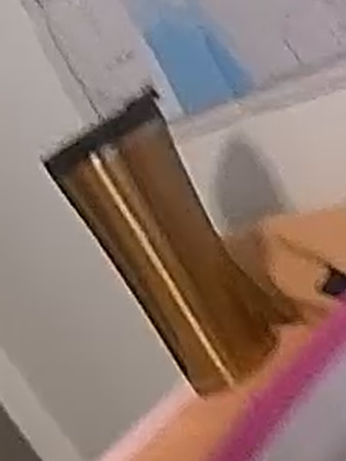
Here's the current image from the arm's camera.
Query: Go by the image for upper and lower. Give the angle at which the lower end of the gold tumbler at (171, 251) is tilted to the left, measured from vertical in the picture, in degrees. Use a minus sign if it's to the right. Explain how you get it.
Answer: Ends: lower (249, 377); upper (97, 123)
Result: -31
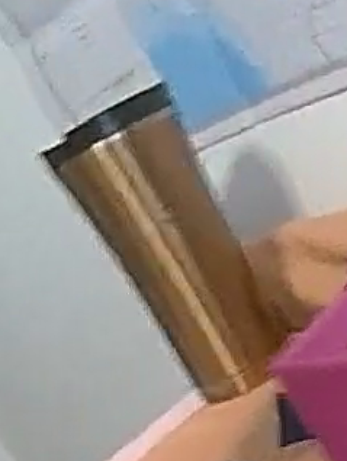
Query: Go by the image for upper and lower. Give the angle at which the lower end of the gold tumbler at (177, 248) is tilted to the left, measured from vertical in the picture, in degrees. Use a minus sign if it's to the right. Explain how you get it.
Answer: Ends: lower (256, 385); upper (99, 113)
Result: -30
